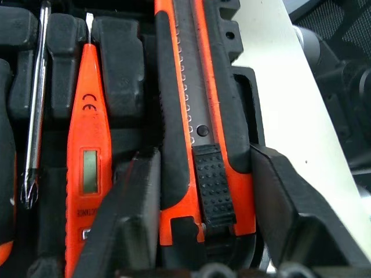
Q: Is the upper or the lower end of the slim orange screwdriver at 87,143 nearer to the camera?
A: Lower.
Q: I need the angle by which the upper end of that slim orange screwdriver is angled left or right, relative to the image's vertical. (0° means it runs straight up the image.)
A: 3° right.
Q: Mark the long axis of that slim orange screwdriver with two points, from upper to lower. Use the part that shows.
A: 94,14 and 81,275
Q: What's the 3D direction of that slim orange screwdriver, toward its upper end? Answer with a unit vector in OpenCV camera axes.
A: [-0.07, -0.96, 0.28]
